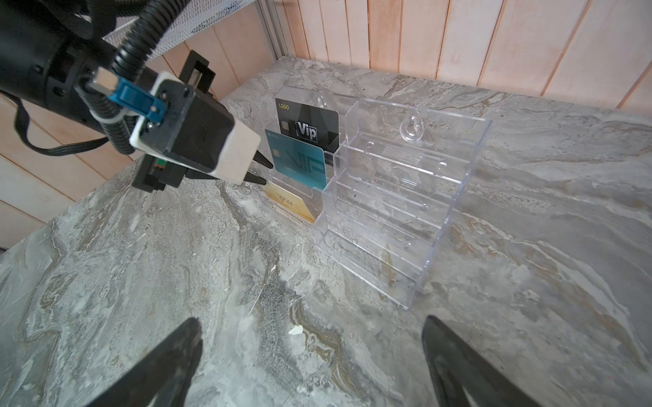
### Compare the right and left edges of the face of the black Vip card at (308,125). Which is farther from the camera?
Left

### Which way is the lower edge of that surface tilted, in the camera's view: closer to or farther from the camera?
Farther

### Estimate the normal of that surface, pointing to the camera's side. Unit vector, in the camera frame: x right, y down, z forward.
[-0.64, 0.48, -0.60]

